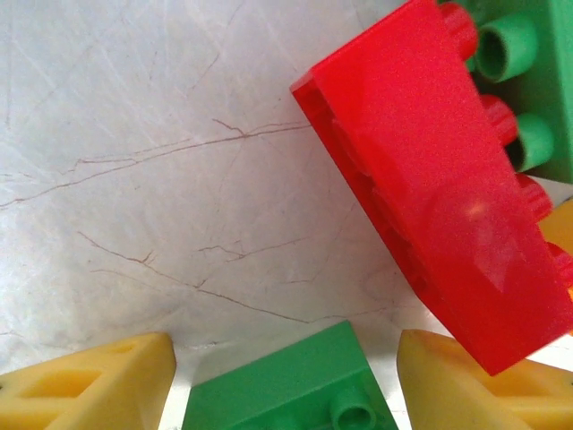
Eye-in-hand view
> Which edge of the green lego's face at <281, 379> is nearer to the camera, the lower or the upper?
Lower
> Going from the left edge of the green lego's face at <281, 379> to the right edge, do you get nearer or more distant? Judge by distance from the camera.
Nearer
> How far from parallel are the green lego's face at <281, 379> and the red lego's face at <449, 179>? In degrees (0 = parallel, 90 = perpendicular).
86 degrees
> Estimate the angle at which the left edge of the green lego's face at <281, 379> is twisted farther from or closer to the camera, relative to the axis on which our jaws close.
23 degrees farther
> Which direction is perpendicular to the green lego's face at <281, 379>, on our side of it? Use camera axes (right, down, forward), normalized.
(-0.40, -0.85, -0.35)
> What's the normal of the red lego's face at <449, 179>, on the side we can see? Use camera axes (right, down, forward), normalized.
(0.07, 0.29, -0.96)
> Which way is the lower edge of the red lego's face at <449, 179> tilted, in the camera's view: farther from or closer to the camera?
Farther
